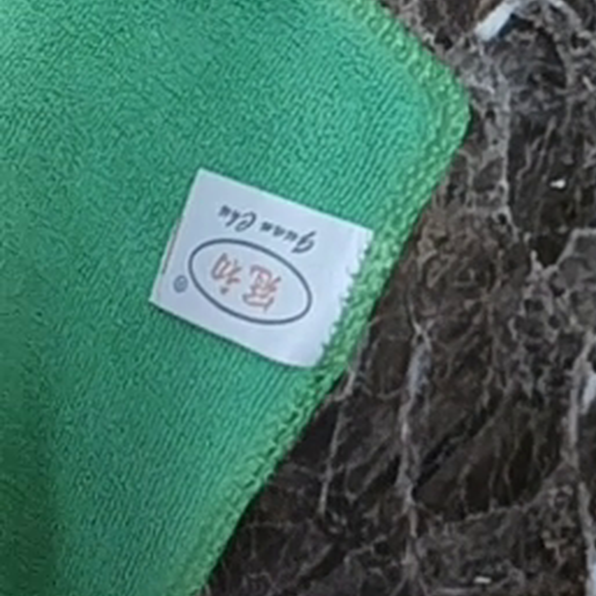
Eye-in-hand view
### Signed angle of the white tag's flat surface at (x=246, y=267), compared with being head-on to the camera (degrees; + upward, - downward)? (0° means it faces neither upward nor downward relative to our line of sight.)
11

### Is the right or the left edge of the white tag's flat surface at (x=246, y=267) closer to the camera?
right

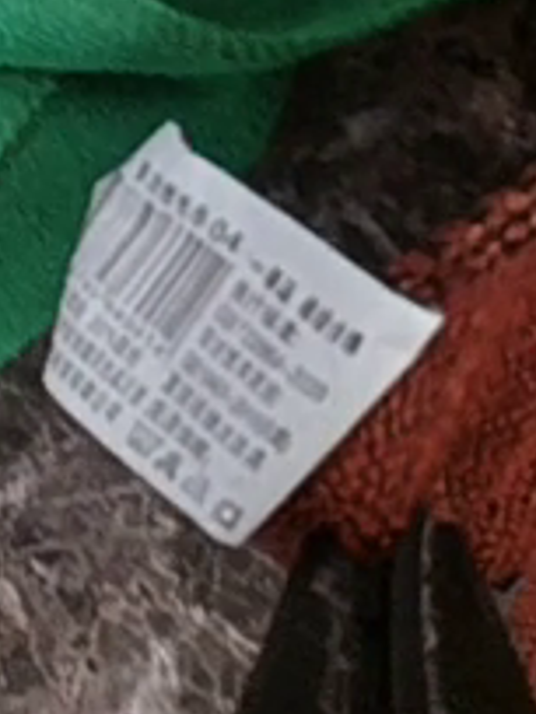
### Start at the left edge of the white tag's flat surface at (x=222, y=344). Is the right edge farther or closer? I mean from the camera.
closer

